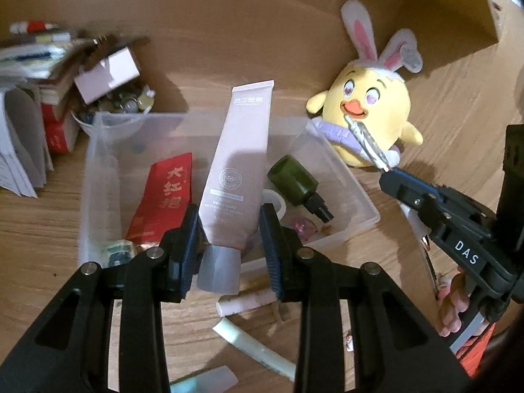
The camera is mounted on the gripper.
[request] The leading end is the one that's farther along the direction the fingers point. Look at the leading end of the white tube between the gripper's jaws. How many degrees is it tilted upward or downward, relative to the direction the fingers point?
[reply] 38° up
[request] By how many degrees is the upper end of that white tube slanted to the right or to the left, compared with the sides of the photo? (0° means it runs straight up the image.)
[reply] 9° right
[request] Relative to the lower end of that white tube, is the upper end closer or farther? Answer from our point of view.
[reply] Farther
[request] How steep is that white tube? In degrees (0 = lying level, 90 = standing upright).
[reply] 12°
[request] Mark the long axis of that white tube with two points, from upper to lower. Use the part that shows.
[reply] column 253, row 77 and column 218, row 293
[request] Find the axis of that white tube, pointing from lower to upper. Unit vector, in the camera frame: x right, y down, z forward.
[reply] (0.08, -0.89, 0.45)
